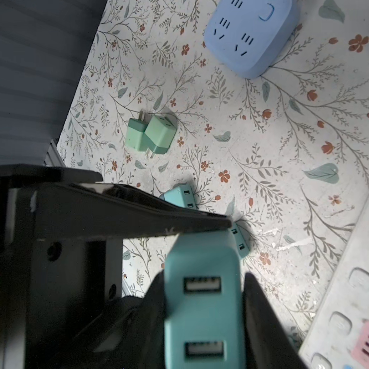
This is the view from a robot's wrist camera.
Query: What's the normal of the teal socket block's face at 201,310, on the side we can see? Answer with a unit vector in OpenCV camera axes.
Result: [-0.11, -0.01, -0.99]
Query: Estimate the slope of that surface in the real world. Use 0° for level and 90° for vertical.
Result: 36 degrees
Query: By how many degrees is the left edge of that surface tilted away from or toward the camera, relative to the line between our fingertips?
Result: away by 2 degrees
